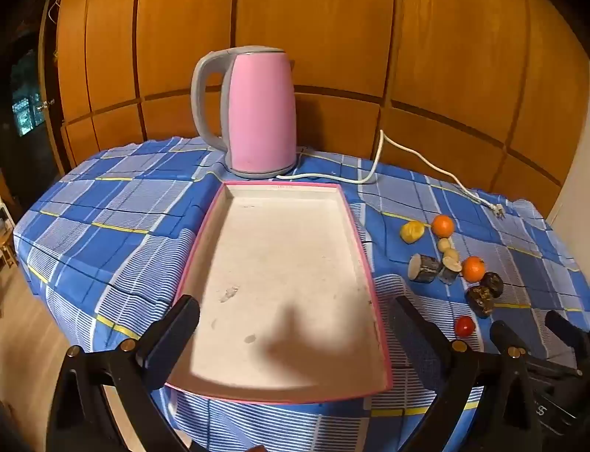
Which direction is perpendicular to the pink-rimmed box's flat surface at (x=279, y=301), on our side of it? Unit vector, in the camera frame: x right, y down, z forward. (0.05, -0.76, -0.65)
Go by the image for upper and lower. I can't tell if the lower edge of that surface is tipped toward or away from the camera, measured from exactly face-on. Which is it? Toward
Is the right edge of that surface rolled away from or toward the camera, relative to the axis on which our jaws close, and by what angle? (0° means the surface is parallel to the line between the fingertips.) 2° away
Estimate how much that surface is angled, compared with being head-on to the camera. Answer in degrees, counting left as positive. 0
